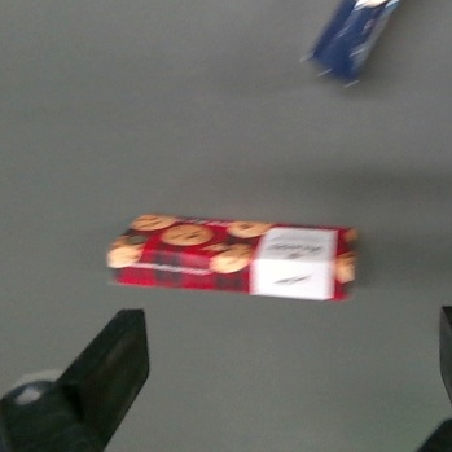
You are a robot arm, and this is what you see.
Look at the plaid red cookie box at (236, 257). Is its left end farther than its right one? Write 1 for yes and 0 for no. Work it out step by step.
Ends: left (109, 246); right (355, 267)
Axis, right to left (right, down, forward): (-0.97, -0.10, 0.21)
Result: 1
